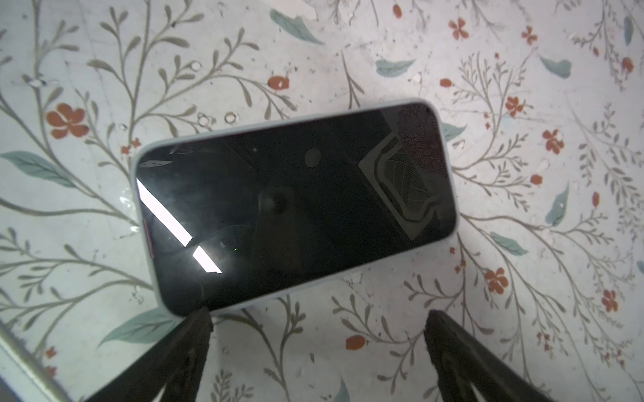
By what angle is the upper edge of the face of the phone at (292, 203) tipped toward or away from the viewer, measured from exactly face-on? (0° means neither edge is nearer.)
Away from the viewer by 2 degrees.
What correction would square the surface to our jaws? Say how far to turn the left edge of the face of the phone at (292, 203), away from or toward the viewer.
Turn it away from the viewer by 8 degrees.
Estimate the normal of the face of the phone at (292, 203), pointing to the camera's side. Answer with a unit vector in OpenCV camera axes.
x=0.16, y=-0.04, z=-0.99
